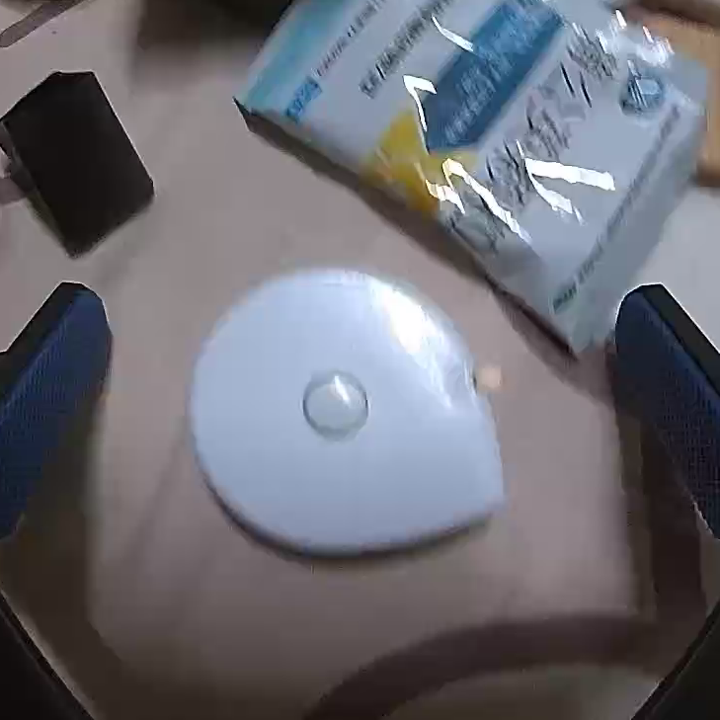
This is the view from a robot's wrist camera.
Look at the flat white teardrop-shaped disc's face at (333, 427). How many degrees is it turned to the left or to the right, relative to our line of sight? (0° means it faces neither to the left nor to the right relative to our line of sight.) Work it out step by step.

Normal (right, down, forward): x=-0.11, y=-0.04, z=-0.99
Result: Left by 9 degrees

